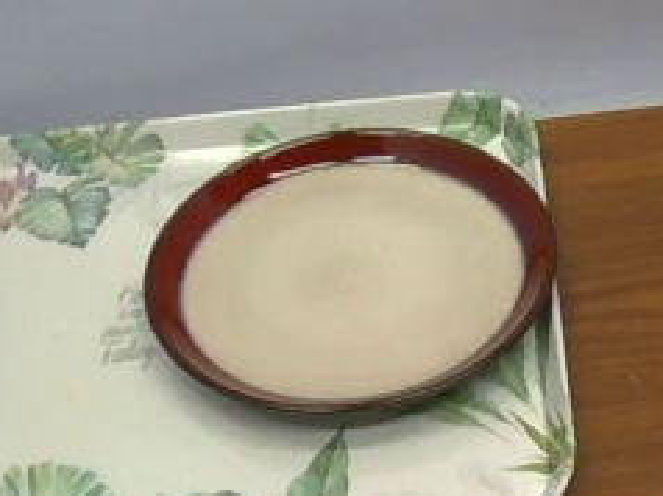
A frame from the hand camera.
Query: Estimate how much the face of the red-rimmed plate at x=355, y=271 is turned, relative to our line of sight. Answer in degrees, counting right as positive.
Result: -10
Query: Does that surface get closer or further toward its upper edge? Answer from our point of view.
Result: further
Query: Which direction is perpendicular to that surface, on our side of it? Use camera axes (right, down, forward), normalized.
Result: (-0.14, -0.73, -0.67)
